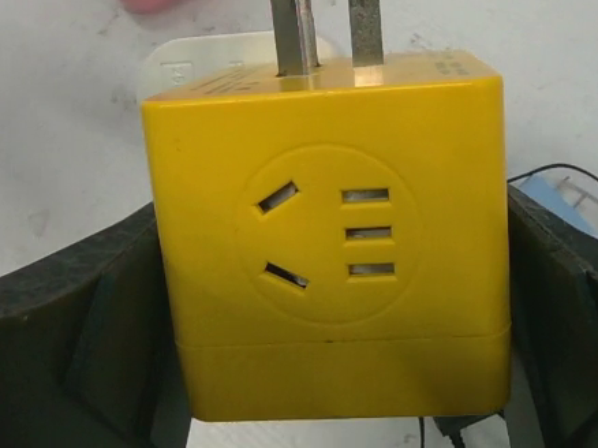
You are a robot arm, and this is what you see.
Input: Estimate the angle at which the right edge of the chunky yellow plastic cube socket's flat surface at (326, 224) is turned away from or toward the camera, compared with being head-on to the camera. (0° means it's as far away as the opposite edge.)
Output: toward by 6°
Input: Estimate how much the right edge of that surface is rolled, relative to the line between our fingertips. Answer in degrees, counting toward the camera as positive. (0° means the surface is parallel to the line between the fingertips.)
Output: 3
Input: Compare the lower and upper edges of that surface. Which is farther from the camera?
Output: lower
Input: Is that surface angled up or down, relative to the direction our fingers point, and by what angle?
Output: up by 39°
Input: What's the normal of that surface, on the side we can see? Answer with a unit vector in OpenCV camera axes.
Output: [-0.14, 0.35, -0.93]
